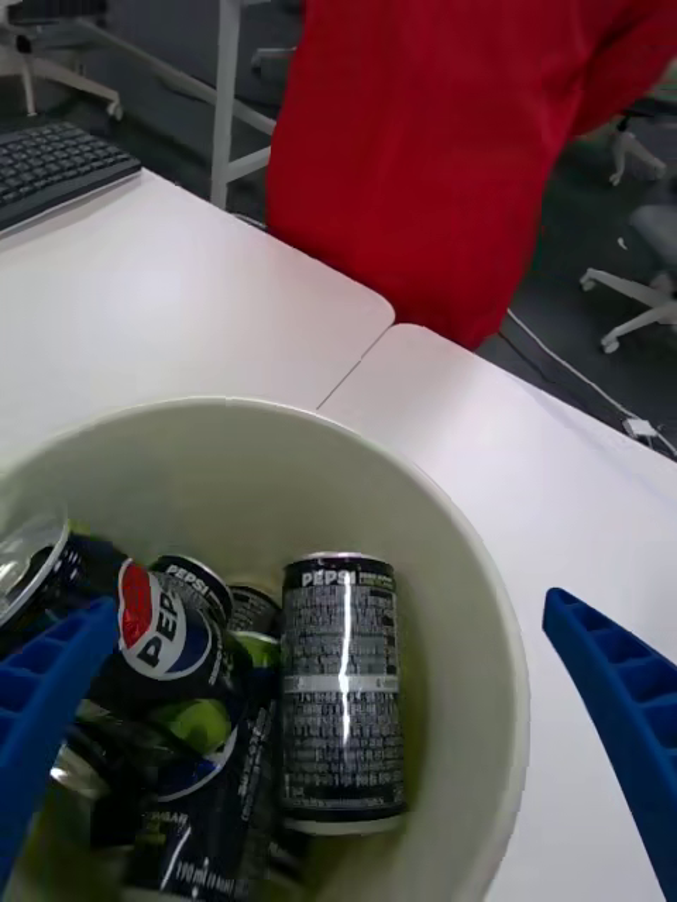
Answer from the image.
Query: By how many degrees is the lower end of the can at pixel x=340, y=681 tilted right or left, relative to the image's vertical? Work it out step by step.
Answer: Ends: lower x=348, y=834; upper x=334, y=552
Result: 3° right
